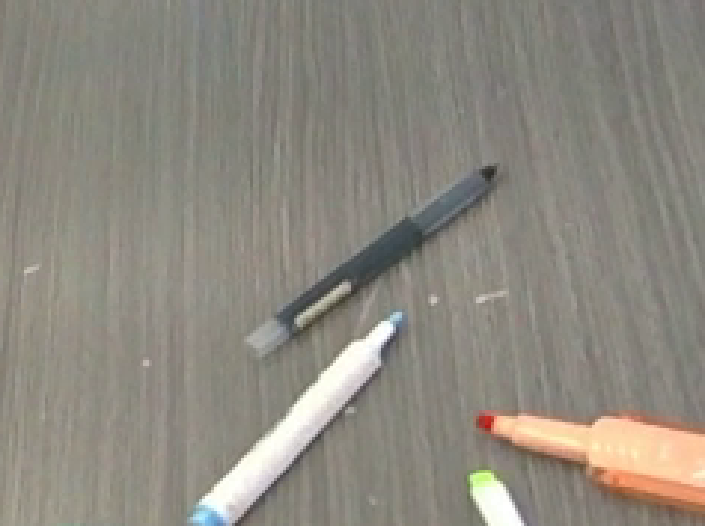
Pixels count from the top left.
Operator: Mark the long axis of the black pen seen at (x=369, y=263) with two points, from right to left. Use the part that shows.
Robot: (x=497, y=169) and (x=251, y=349)
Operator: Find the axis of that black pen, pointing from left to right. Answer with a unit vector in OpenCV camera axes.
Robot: (0.69, -0.59, 0.42)
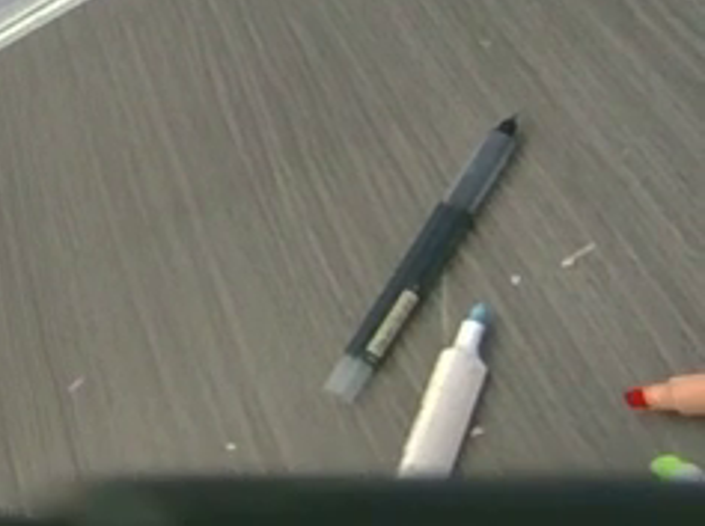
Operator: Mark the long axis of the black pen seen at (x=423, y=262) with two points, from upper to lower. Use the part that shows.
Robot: (x=517, y=120) and (x=334, y=396)
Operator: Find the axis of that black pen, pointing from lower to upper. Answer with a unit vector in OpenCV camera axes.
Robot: (0.46, -0.81, 0.37)
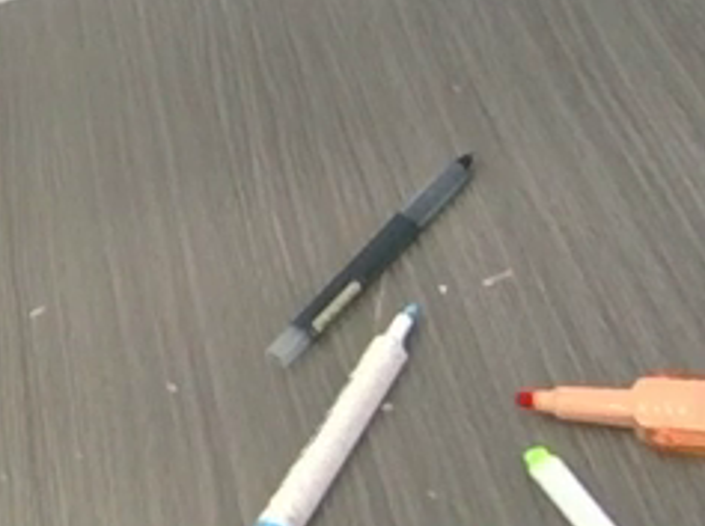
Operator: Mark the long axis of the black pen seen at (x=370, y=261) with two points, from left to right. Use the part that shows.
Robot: (x=273, y=359) and (x=474, y=158)
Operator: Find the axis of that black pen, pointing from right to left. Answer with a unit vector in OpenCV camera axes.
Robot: (-0.58, 0.67, -0.46)
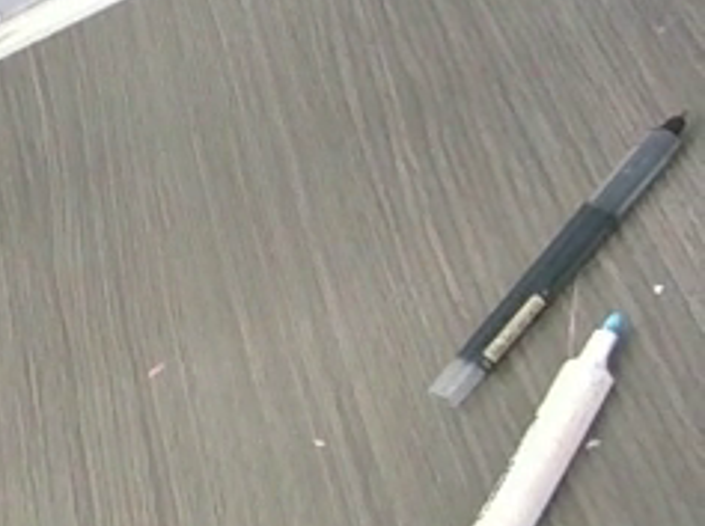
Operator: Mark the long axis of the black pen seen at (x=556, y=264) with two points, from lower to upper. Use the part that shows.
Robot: (x=441, y=399) and (x=686, y=115)
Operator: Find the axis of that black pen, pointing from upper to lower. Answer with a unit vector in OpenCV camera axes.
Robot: (-0.53, 0.78, -0.34)
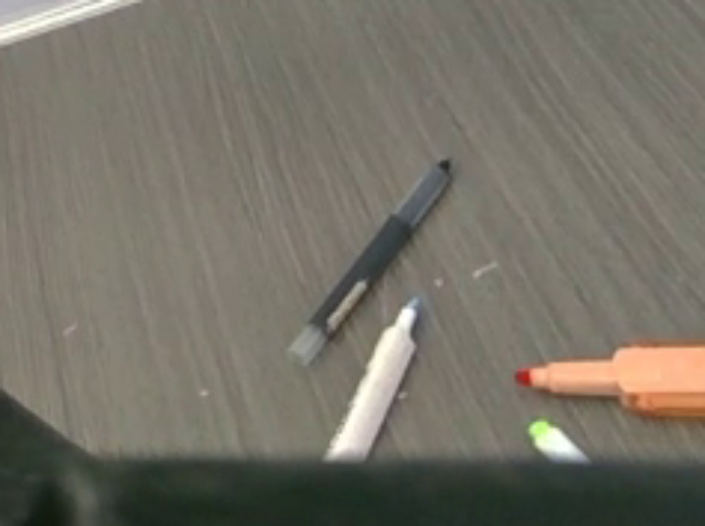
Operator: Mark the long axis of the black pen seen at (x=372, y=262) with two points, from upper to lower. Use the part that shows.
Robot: (x=450, y=160) and (x=295, y=360)
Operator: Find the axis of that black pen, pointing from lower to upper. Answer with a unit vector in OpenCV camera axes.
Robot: (0.51, -0.69, 0.51)
